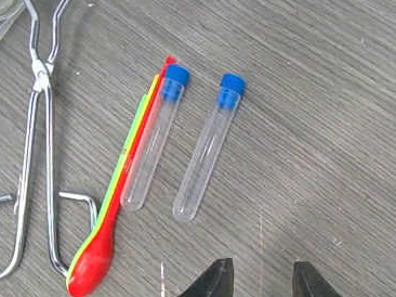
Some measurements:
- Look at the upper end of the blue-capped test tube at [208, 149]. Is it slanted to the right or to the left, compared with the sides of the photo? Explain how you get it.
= Ends: upper [237, 75]; lower [179, 221]
Result: Right.
